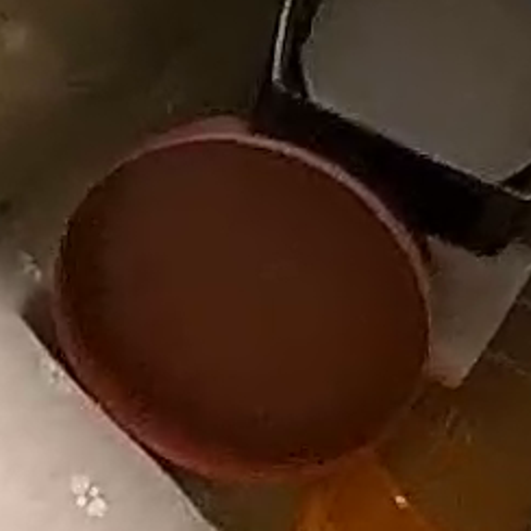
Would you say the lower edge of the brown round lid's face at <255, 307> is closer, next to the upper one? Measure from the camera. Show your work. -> Normal (right, down, forward): [-0.21, 0.34, -0.92]
Result: no
